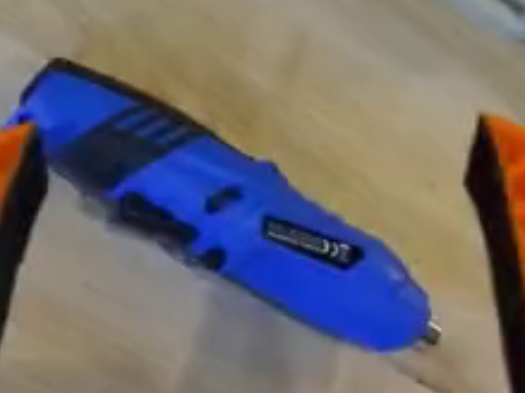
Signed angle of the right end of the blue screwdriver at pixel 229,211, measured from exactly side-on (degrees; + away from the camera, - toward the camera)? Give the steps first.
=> Ends: right 435,342; left 28,84
Axis, left to right (right, down, forward): (0.81, 0.52, 0.29)
Result: 16
